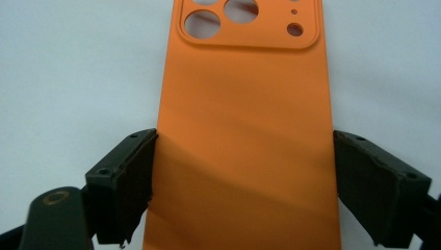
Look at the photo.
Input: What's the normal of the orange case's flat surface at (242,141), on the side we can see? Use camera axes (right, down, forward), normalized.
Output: x=-0.02, y=-0.23, z=-0.97
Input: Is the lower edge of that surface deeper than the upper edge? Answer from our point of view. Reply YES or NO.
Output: NO
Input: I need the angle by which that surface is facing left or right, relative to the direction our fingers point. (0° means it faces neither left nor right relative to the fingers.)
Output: 2° left
